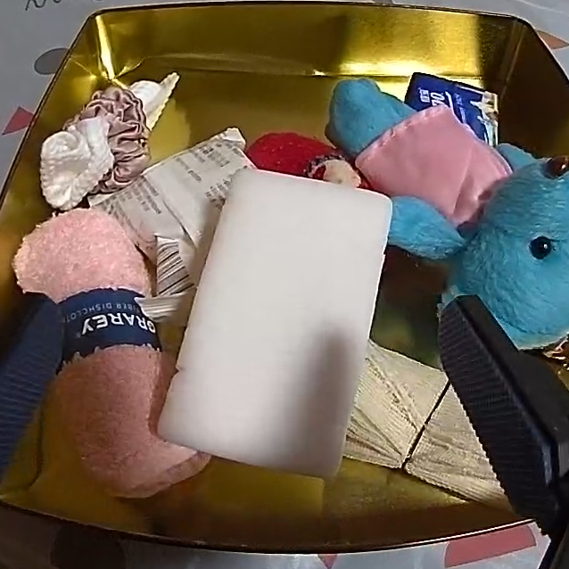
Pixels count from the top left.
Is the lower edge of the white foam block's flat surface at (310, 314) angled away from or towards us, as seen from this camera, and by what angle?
14° towards
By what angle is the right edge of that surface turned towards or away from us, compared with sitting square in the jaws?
4° towards
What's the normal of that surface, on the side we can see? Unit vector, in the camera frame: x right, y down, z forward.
[0.01, -0.30, -0.95]
